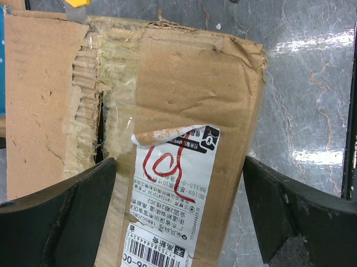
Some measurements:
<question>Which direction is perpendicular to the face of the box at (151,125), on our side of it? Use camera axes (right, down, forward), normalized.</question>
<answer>[-0.36, 0.15, -0.92]</answer>
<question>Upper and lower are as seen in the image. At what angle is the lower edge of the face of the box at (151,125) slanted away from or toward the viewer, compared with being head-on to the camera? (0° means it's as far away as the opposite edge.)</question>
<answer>Away from the viewer by 7°</answer>
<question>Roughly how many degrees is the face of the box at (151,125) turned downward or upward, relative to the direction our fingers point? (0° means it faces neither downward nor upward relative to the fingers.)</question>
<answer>Upward by 41°</answer>
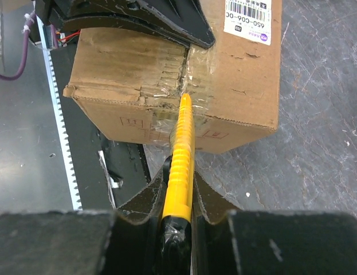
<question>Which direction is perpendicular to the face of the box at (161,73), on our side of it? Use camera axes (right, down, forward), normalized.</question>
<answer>[0.07, -0.13, -0.99]</answer>
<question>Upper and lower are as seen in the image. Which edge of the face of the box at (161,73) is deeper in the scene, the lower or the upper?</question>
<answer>The upper edge</answer>
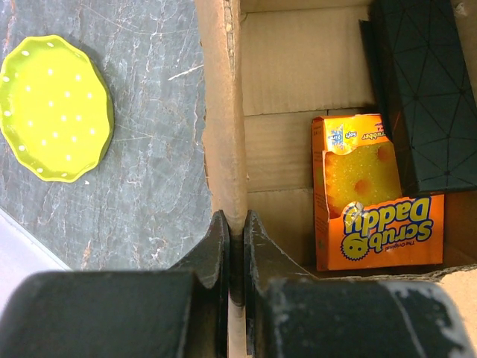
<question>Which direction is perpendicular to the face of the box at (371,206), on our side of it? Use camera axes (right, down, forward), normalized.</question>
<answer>[-0.06, 0.09, -0.99]</answer>
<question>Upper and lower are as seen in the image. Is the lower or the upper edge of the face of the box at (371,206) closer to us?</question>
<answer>The upper edge</answer>
